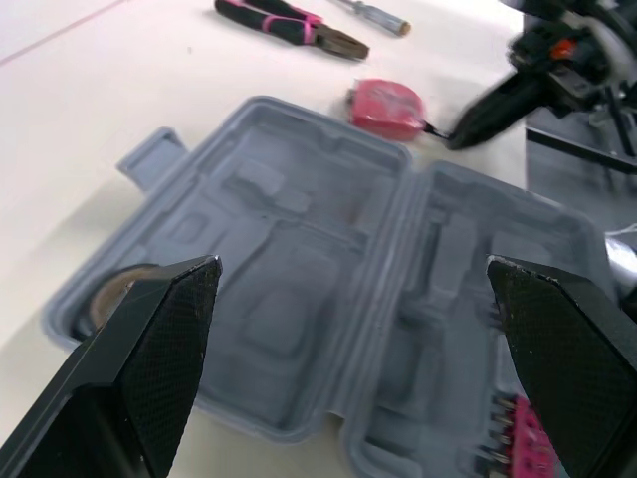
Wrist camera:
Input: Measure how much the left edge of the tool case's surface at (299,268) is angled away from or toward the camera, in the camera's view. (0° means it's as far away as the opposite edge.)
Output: Toward the camera by 8°.
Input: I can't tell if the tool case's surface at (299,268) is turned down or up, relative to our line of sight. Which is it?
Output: Up.
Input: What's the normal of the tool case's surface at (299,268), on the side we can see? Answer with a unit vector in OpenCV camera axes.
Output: x=0.16, y=-0.60, z=-0.78
